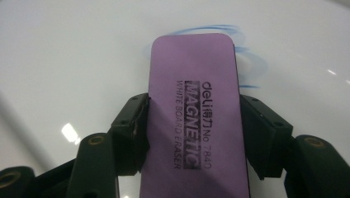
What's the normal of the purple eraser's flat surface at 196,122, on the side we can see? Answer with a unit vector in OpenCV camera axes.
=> (-0.10, -0.27, -0.96)
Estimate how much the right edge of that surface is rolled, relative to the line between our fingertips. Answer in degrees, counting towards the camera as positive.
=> 7
